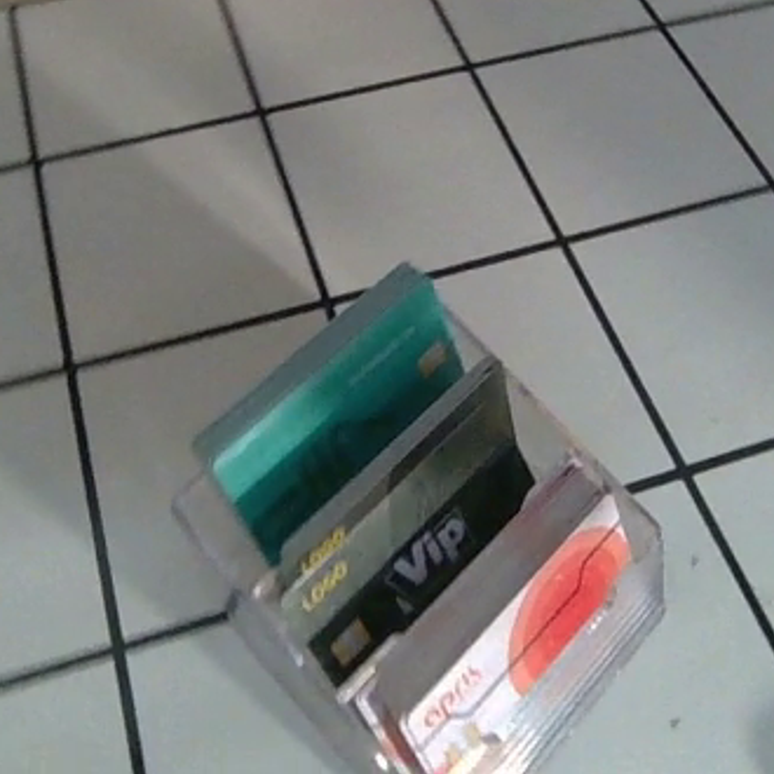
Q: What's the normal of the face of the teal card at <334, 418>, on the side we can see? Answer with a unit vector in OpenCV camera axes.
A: x=0.65, y=0.36, z=-0.68
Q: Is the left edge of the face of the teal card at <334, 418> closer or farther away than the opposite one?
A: closer
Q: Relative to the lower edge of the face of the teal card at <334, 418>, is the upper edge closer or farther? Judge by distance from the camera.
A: closer
